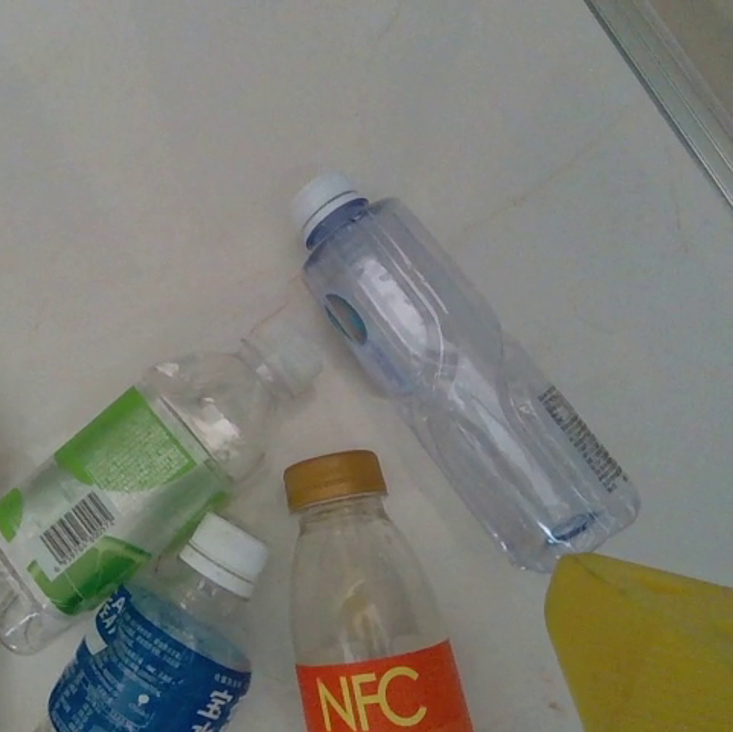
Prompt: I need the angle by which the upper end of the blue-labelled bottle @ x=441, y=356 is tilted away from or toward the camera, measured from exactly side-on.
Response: 7 degrees away from the camera.

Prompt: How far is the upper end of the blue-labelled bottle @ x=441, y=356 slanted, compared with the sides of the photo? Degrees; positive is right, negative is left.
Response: -38

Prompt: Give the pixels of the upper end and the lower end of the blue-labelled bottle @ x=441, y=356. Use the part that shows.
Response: x=306, y=186 and x=593, y=549

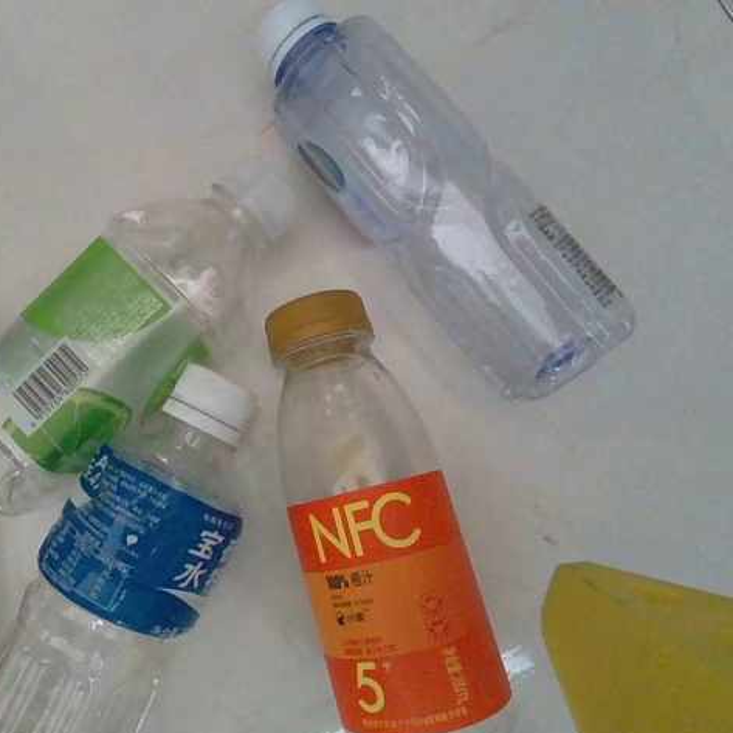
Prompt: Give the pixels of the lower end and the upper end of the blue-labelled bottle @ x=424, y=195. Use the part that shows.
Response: x=575, y=375 and x=268, y=15

